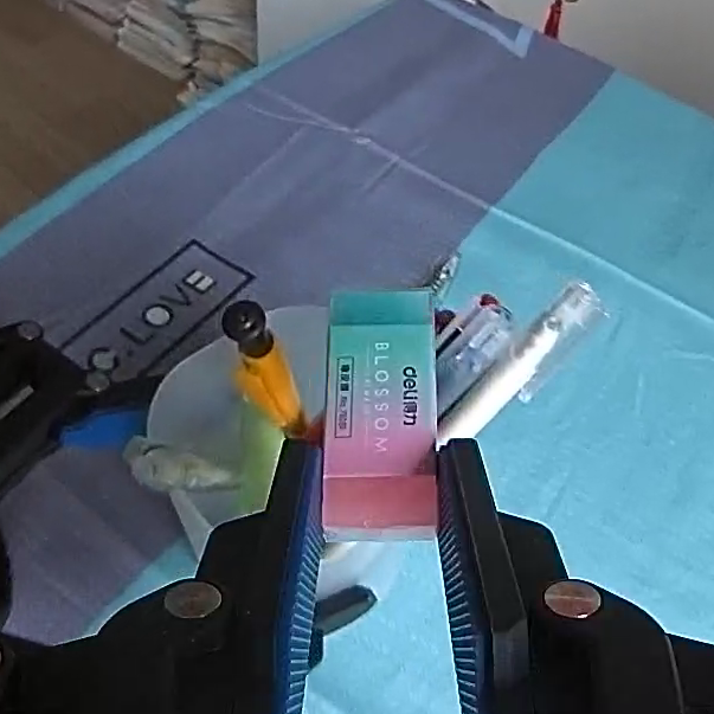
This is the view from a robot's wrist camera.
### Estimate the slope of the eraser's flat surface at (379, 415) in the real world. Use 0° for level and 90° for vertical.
8 degrees

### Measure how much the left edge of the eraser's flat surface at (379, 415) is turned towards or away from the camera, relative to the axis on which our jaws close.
3 degrees away

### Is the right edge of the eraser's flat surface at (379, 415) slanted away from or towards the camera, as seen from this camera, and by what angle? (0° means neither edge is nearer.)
3 degrees towards

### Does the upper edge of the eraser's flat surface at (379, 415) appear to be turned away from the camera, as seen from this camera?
yes

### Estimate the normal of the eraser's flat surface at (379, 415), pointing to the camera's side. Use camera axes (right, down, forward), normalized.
[-0.07, -0.59, -0.80]

